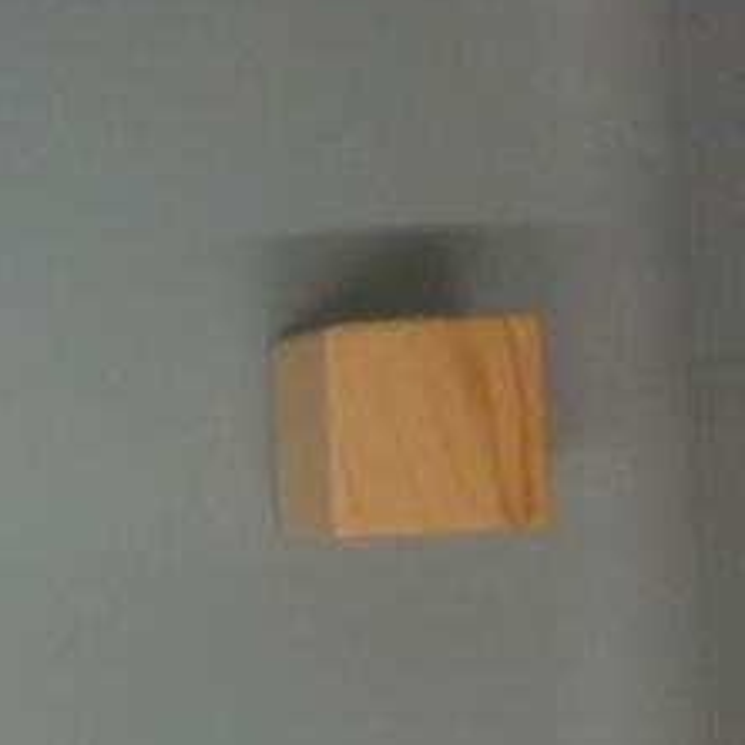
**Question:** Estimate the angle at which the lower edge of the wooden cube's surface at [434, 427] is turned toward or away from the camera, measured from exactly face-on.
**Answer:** 1° toward the camera

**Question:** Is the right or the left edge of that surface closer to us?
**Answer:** The left edge

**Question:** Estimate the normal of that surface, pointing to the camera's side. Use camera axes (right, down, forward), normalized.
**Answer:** (0.29, -0.05, -0.95)

